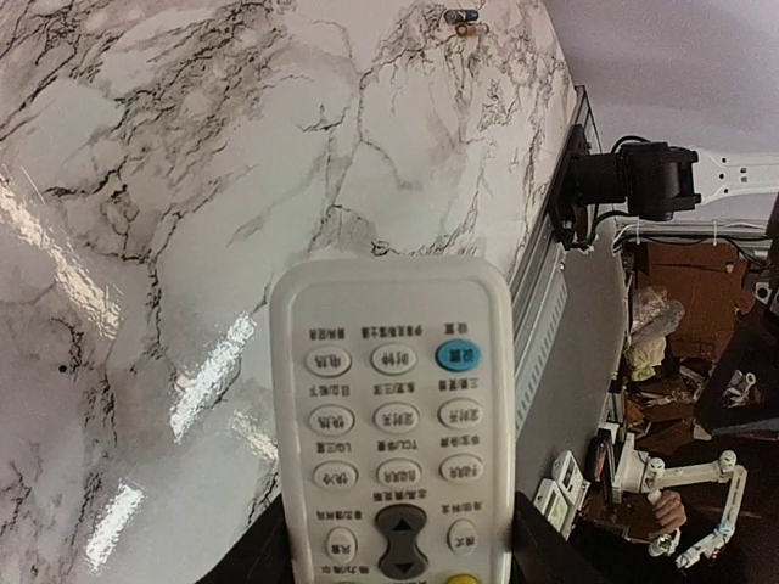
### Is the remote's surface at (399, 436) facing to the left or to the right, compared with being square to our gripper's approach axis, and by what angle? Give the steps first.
Normal (right, down, forward): (0.06, -0.12, -0.99)
Fingers: (0.02, -0.39, 0.92)
Result: 6° right

